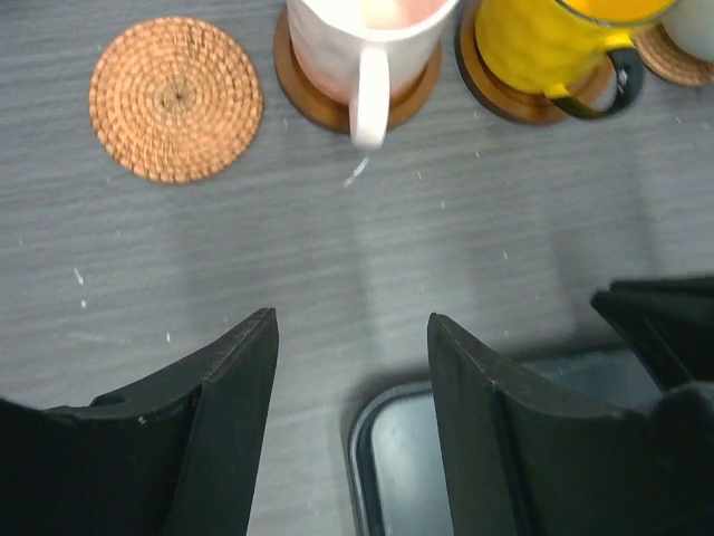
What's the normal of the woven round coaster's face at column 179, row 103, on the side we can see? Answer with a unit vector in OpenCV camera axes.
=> (0.08, -0.05, -1.00)
